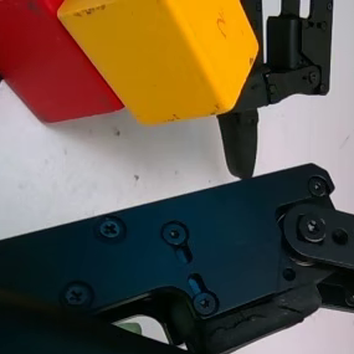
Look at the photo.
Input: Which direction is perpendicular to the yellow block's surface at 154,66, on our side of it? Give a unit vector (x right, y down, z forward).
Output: (-0.37, 0.68, -0.63)
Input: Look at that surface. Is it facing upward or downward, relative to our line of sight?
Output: Down.
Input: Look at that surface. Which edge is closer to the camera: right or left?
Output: Right.
